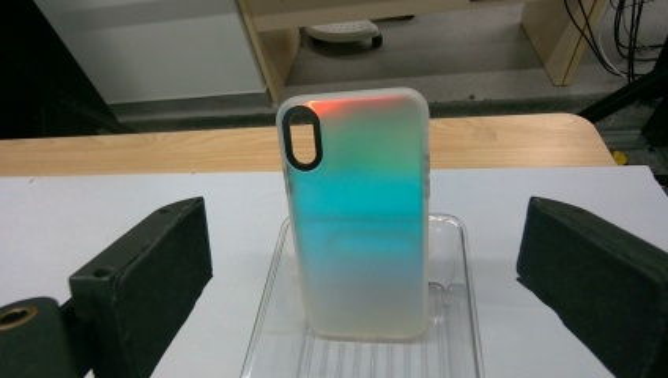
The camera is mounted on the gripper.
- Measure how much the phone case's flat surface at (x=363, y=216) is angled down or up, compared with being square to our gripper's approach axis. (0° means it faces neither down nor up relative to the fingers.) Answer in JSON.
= {"direction": "down", "degrees": 4}
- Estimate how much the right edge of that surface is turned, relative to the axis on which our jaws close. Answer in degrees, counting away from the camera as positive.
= -10
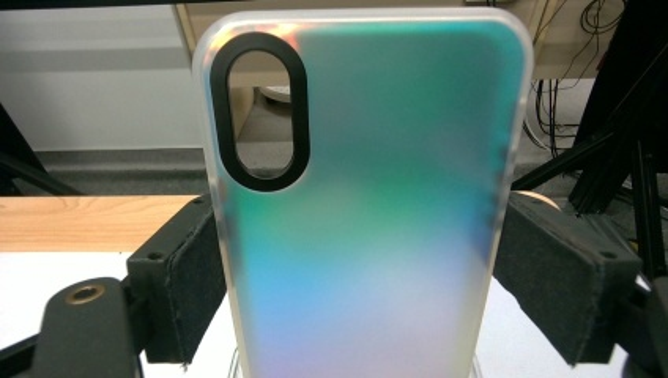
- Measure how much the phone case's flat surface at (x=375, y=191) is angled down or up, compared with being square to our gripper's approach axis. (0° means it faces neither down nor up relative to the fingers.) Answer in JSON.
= {"direction": "down", "degrees": 5}
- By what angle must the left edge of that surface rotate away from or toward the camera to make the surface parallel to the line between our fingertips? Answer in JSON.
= {"turn": "away", "degrees": 1}
